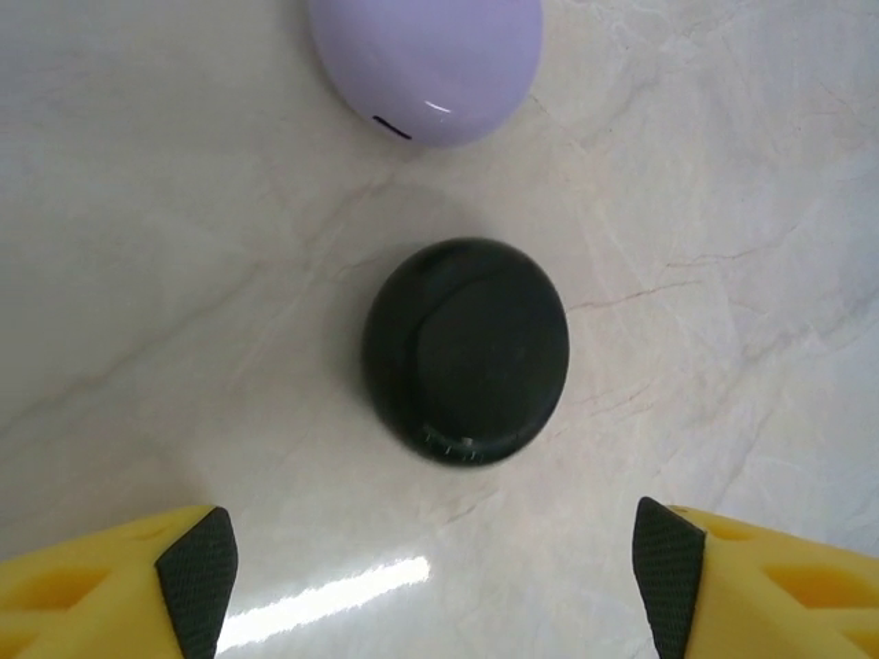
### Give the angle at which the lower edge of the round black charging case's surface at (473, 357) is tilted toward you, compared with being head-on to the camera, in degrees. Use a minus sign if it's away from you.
-5

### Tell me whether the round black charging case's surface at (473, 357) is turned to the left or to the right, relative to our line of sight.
Right

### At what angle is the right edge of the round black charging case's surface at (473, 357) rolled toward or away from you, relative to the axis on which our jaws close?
28° away

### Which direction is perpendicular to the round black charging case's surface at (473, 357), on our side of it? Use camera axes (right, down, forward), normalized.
[0.48, 0.03, -0.88]

